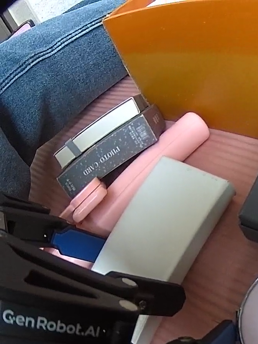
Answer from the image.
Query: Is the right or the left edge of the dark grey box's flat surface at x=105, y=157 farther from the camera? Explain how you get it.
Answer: Normal (right, down, forward): x=-0.17, y=0.38, z=-0.91
Result: left
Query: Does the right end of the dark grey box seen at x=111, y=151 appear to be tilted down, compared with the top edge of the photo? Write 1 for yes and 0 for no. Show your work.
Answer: Ends: right x=164, y=119; left x=63, y=189
Result: 0
